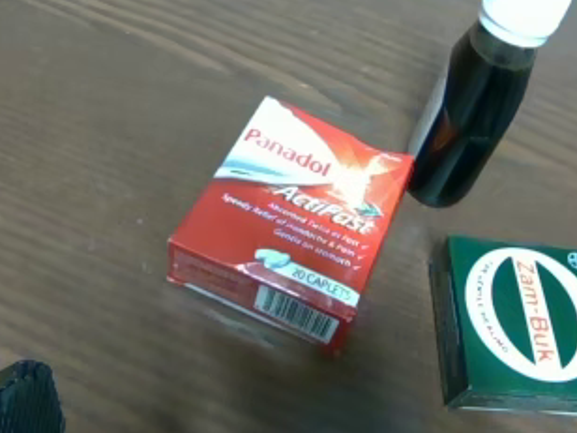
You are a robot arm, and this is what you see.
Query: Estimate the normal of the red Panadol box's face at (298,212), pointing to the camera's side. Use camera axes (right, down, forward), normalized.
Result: (0.15, -0.57, -0.81)
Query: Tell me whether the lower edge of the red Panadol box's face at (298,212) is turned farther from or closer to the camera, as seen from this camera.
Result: Closer to the camera.
